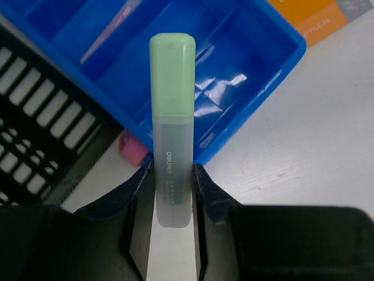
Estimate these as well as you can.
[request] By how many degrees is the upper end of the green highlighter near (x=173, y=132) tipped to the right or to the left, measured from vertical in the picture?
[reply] 0 deg
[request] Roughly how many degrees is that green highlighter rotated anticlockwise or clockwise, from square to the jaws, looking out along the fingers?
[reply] 1 deg clockwise
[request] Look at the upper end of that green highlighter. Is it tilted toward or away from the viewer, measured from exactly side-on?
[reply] toward the viewer
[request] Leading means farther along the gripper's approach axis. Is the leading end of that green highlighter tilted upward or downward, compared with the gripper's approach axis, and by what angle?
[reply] 58 deg upward
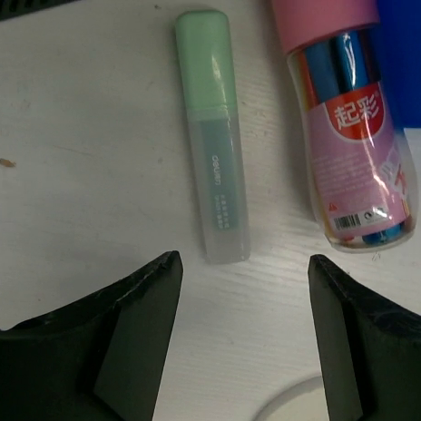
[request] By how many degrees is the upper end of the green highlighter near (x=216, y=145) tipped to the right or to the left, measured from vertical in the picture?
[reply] 7 deg to the left
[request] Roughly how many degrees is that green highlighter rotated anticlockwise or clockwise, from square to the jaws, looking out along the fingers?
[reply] 6 deg anticlockwise
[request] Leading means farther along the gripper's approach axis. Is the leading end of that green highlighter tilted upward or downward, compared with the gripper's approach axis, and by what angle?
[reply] 57 deg upward
